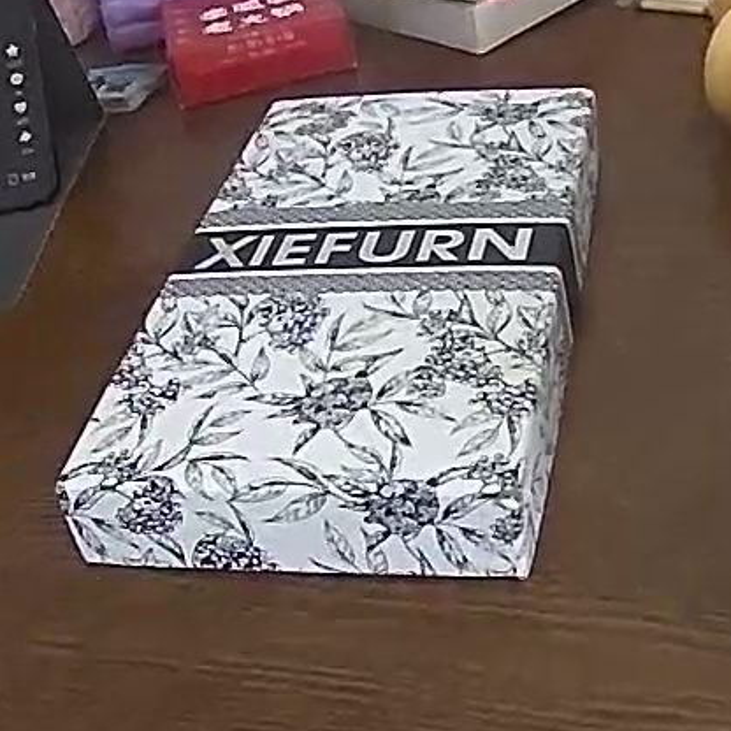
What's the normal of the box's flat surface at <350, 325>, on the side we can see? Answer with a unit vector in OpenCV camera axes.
x=-0.17, y=-0.79, z=-0.59

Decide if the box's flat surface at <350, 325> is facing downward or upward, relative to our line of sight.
upward

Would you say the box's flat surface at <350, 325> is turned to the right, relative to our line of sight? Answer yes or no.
no

